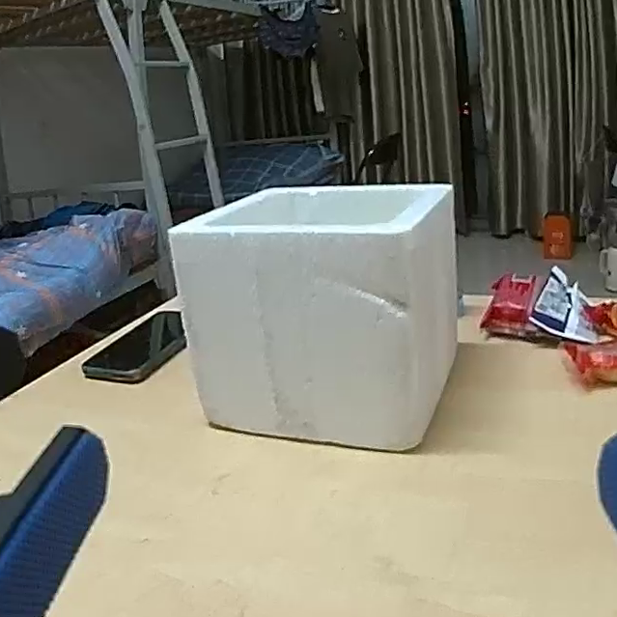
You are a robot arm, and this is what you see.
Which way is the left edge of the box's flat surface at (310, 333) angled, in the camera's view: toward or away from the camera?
Away from the camera
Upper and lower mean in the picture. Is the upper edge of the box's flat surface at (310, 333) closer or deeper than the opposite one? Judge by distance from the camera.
Closer
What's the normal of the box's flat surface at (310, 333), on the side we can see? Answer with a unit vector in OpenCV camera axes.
(-0.37, 0.36, -0.86)
